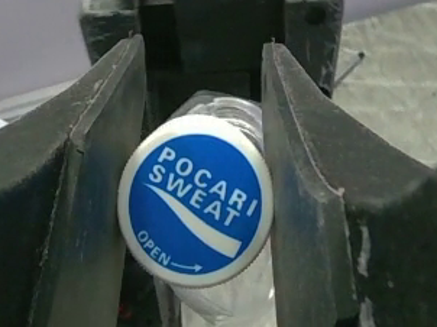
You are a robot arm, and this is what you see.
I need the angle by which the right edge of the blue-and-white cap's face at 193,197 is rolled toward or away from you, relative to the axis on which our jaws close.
Toward me by 6°
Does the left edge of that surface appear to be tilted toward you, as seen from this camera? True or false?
False
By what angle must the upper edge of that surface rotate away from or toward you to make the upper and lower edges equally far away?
Turn it away from me by 9°
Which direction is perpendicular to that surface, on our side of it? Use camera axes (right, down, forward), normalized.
(-0.12, 0.10, -0.99)
